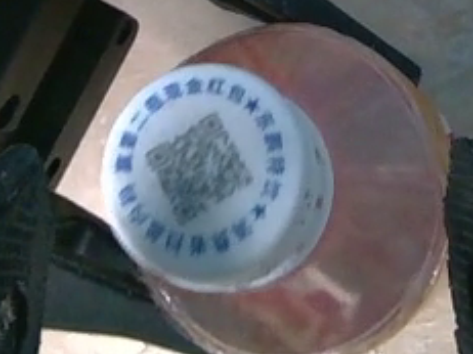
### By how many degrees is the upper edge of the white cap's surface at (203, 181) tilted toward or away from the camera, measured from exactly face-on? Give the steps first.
Normal (right, down, forward): (-0.23, -0.04, -0.97)
Result: 2 deg away

